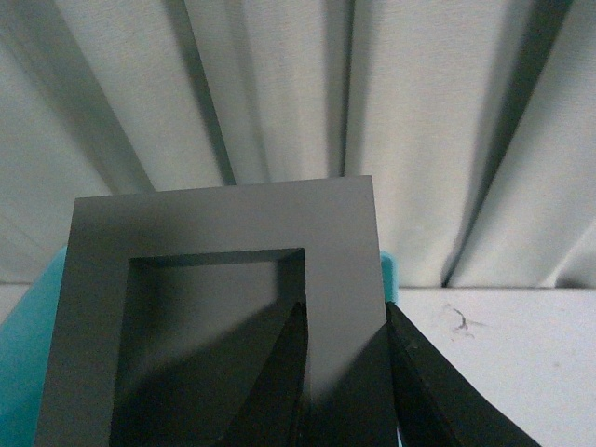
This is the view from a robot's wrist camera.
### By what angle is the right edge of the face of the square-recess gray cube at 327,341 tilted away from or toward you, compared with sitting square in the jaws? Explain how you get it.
Normal (right, down, forward): [-0.11, -0.32, -0.94]
Line between the fingertips: [1.00, 0.02, 0.00]
Result: 7° toward

